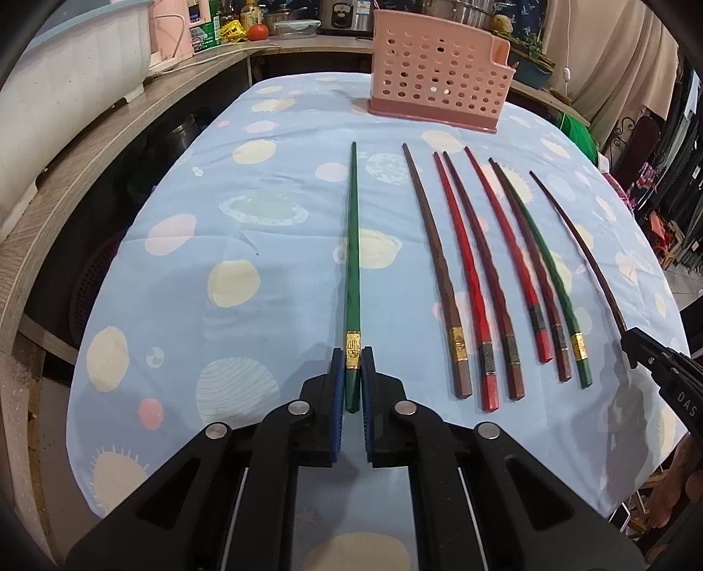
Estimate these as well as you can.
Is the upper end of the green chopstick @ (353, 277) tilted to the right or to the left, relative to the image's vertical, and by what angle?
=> 0 degrees
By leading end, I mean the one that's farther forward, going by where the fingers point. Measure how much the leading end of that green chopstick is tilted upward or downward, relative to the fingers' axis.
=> up by 42 degrees
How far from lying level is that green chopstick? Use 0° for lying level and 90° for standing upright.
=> 2 degrees
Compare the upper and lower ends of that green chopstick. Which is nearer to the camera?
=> lower
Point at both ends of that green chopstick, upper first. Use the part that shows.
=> (353, 142) and (352, 412)
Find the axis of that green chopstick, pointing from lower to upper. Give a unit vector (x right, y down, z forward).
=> [0.01, -0.84, 0.54]
